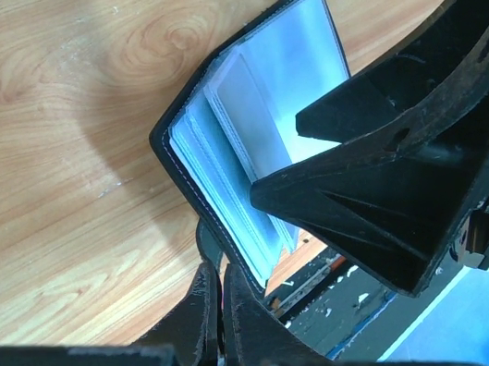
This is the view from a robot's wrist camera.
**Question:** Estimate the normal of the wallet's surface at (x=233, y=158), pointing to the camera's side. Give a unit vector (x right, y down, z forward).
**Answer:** [0.82, -0.11, -0.56]

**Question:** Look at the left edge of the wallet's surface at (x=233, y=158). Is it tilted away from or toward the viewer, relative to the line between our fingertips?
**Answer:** Toward the viewer

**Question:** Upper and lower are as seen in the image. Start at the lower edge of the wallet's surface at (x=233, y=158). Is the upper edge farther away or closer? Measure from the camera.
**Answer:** Farther away

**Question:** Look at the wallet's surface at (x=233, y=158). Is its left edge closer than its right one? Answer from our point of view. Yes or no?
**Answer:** Yes

